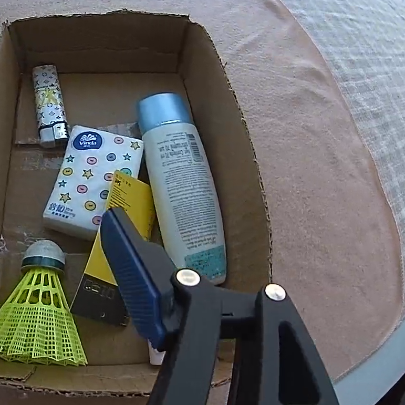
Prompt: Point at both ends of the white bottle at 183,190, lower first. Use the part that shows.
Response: 205,288 and 152,94

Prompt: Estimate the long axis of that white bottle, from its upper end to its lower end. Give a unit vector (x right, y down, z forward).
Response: (0.30, 0.93, -0.20)

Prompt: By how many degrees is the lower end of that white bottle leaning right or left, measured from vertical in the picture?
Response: 15 degrees right.

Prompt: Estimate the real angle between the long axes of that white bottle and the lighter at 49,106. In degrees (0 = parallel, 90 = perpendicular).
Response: 4 degrees.

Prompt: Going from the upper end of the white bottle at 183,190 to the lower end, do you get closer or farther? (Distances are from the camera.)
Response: Closer.

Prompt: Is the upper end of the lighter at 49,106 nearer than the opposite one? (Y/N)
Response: N

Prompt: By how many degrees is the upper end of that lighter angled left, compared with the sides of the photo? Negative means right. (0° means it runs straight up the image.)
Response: 7

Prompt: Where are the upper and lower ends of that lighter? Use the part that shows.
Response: 44,65 and 54,147

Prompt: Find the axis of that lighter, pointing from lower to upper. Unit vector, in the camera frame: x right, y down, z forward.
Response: (-0.27, -0.92, 0.27)

